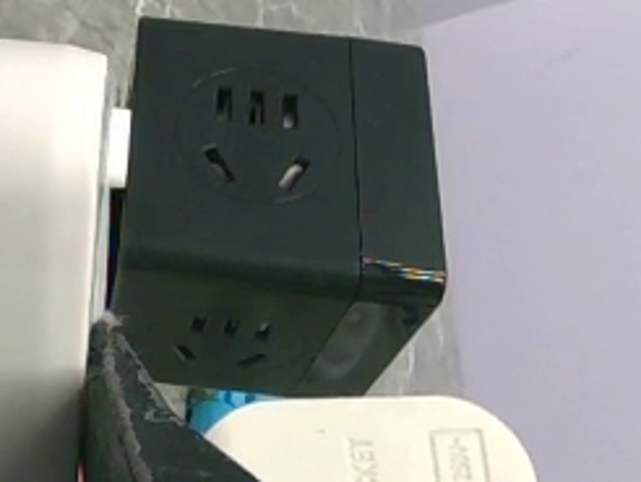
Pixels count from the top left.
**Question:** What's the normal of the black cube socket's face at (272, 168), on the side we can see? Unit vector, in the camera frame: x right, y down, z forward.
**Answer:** (0.25, -0.47, -0.84)

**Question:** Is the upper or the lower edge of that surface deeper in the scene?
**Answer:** the upper edge

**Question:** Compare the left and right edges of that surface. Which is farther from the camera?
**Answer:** the right edge

